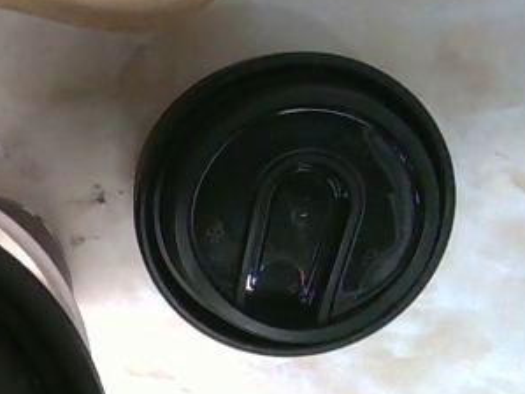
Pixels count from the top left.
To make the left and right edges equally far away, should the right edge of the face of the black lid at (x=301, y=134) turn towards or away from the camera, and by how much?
turn it 15° towards the camera

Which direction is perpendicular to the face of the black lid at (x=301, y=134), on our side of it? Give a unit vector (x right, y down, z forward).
[0.21, 0.13, -0.97]

